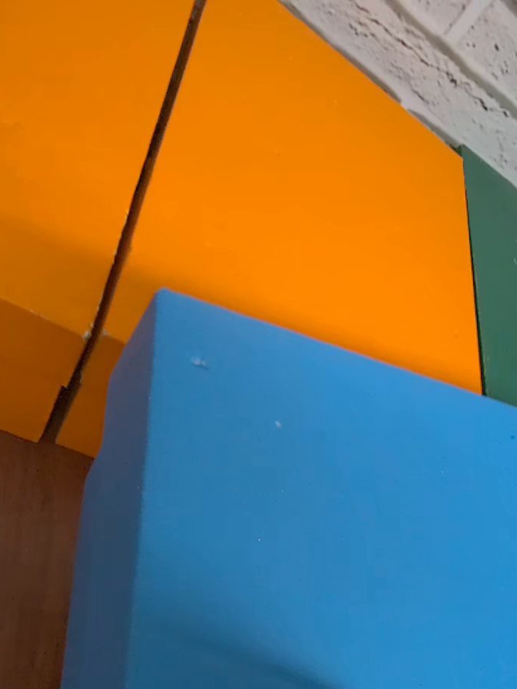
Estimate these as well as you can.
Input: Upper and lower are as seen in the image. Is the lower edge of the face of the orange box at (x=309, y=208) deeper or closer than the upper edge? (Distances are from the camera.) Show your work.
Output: Normal (right, down, forward): x=0.54, y=-0.51, z=-0.67
Result: closer
